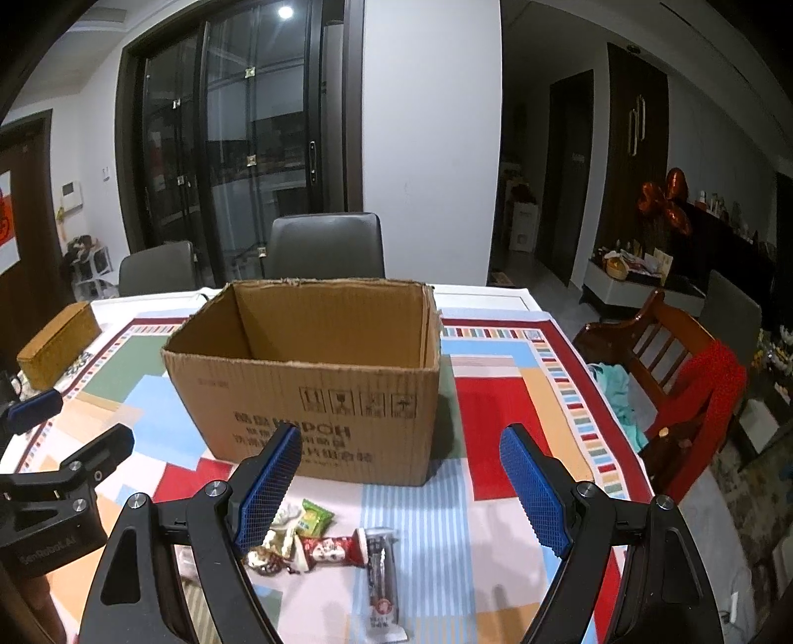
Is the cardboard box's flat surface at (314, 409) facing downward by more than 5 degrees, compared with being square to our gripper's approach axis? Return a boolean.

true

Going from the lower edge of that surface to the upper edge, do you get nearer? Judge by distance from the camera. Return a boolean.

true

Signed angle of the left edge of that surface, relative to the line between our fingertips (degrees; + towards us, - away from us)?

-3

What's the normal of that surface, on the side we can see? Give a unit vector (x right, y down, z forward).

x=-0.07, y=0.51, z=-0.86

